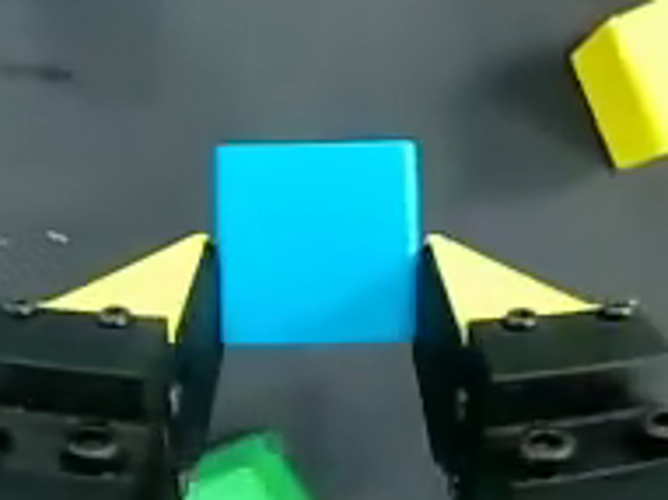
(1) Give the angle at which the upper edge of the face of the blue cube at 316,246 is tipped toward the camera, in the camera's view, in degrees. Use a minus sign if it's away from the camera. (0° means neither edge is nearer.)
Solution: 5
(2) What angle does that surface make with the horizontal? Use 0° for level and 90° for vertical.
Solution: 4°
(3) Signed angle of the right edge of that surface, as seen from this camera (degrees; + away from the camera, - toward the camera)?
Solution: -3
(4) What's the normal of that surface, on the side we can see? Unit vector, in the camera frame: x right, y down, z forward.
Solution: x=-0.03, y=0.09, z=-1.00
